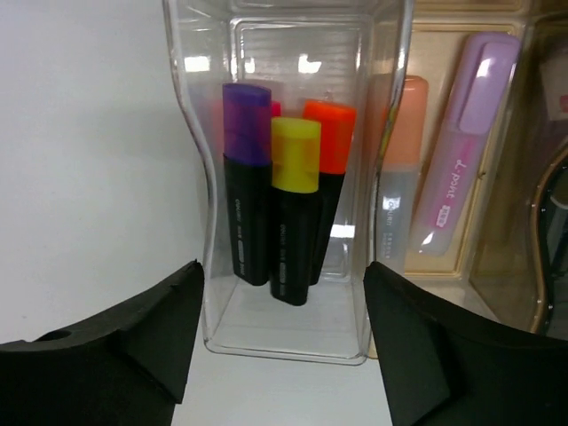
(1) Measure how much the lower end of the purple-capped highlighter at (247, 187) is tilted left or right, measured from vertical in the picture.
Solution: 1 degree right
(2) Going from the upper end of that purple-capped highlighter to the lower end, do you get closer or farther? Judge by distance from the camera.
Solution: farther
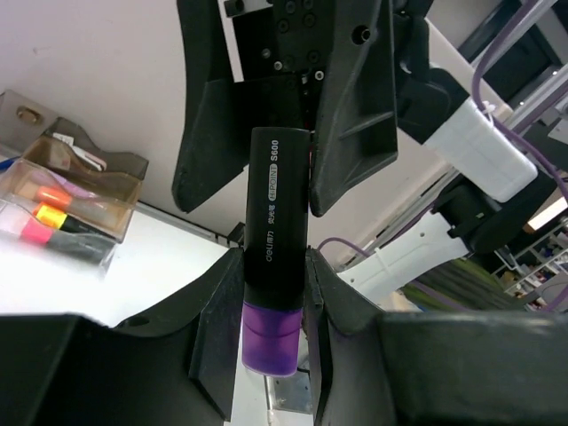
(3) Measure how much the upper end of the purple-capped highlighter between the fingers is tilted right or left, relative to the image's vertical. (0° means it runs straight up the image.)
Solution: 3 degrees right
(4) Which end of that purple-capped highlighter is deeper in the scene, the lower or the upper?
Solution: the lower end
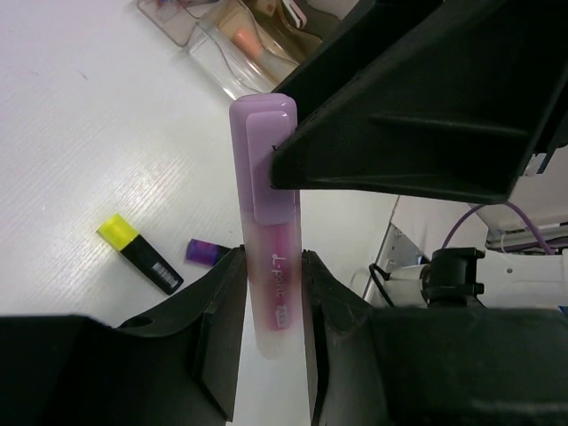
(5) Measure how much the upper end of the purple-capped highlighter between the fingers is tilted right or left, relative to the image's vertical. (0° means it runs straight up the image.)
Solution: 7 degrees left
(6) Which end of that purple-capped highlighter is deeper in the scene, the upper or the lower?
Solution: the lower end
